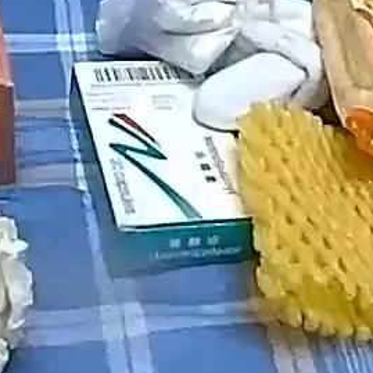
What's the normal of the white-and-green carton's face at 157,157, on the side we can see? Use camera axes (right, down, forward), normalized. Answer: x=0.15, y=-0.75, z=-0.65
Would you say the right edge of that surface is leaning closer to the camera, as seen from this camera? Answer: no
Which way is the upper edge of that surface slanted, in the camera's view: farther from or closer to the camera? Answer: farther from the camera
